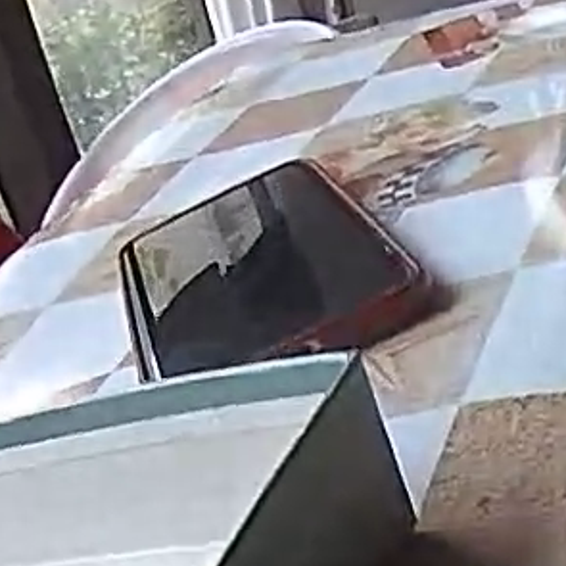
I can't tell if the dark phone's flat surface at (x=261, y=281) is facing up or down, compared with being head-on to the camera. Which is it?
Up.
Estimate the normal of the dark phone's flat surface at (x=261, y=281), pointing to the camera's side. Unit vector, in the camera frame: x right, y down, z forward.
[-0.37, -0.86, -0.35]
